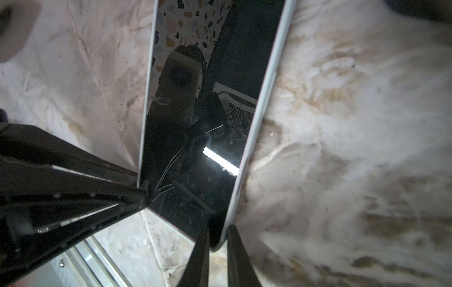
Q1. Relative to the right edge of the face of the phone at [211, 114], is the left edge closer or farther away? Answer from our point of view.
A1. farther away

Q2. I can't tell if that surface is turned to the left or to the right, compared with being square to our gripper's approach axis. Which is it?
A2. left

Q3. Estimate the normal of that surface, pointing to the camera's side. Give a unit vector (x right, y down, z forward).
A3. (-0.39, 0.10, -0.91)

